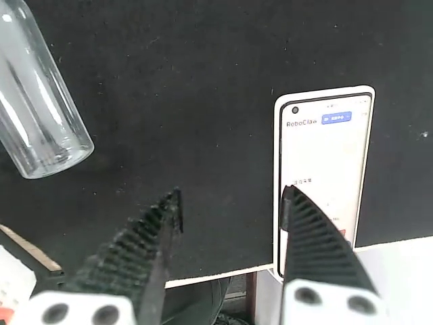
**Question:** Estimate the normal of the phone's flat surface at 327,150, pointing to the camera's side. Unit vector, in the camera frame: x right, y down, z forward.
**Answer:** (0.15, 0.41, -0.90)

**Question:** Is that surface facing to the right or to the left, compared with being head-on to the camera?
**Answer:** Right.

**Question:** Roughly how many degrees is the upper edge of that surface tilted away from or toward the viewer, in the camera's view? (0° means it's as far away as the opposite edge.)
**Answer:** Toward by 25 degrees.

